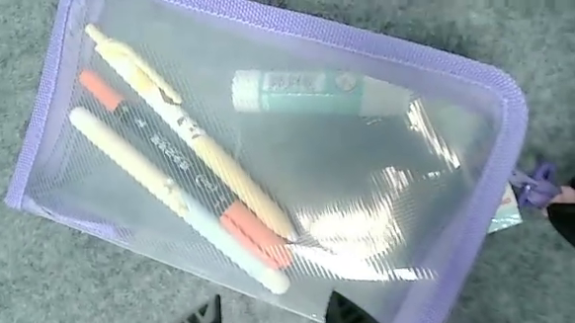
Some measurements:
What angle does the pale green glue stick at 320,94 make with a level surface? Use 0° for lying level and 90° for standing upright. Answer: 4 degrees
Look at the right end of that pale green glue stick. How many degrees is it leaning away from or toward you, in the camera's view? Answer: 8 degrees toward me
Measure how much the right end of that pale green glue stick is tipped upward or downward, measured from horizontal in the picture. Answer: 4 degrees downward
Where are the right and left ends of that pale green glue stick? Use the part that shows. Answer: 412,100 and 232,88
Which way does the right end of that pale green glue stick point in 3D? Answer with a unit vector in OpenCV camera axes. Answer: [0.97, 0.11, -0.20]
